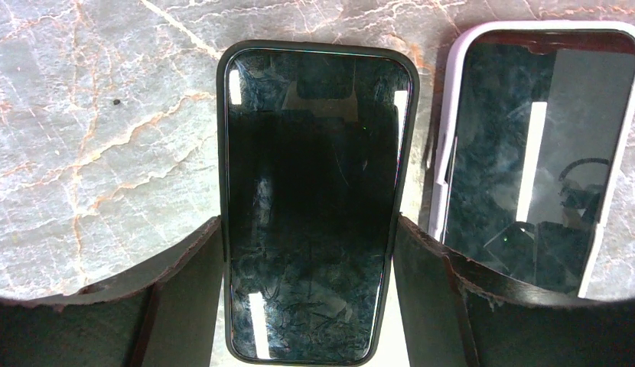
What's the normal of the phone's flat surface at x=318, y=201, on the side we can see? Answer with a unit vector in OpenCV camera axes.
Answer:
[0.02, 0.28, -0.96]
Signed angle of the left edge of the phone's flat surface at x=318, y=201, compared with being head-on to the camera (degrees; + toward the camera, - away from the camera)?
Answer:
1
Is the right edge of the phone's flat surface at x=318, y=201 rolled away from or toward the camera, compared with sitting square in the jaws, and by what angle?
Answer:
0°
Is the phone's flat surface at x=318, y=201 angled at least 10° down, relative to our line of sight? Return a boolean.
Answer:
true
